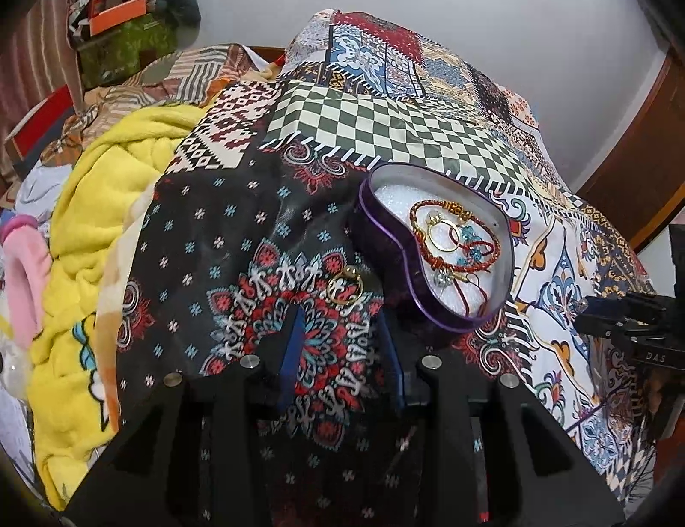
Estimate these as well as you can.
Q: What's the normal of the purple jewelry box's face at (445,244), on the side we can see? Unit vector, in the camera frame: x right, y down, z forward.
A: [0.21, -0.52, -0.83]
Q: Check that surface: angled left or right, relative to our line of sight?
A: right
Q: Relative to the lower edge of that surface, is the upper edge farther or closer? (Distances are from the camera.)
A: farther
